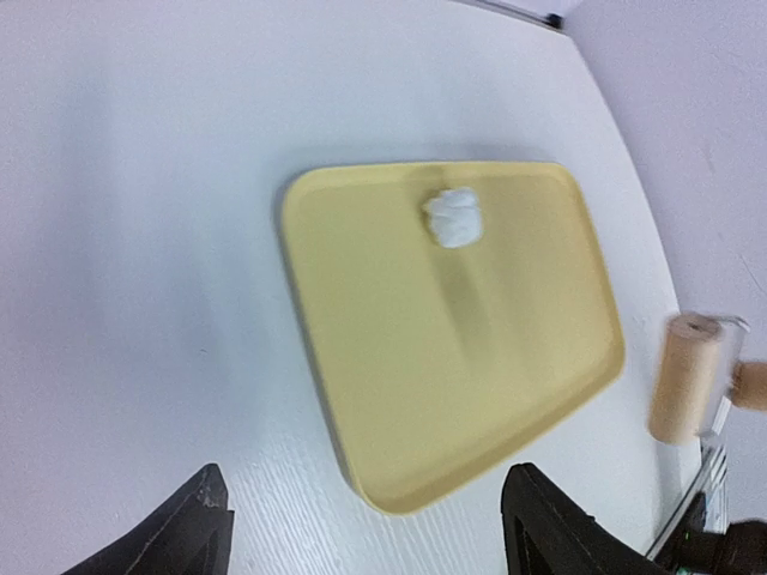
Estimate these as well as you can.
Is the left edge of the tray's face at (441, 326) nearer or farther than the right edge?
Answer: Nearer.
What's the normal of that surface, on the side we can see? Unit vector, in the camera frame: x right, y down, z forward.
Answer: [0.46, -0.20, -0.86]
